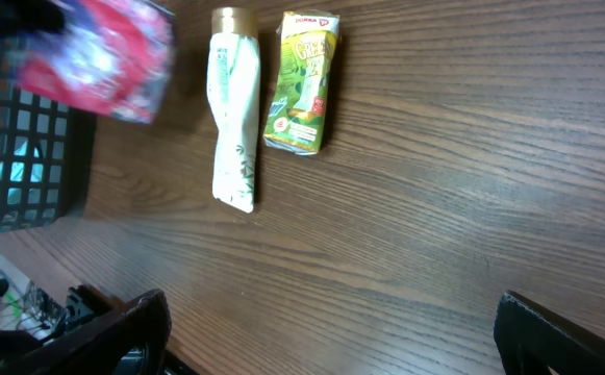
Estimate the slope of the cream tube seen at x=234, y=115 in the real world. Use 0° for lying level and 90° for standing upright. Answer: 11 deg
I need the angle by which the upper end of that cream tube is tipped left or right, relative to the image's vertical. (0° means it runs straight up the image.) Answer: 1 deg left
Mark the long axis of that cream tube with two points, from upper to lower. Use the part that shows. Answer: x=233, y=7 and x=235, y=212
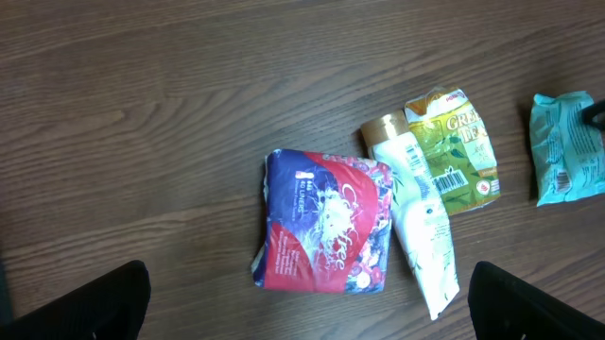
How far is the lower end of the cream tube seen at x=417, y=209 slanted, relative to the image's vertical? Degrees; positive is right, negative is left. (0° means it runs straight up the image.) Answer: 16
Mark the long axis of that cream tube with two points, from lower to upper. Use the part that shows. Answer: x=448, y=317 and x=388, y=114
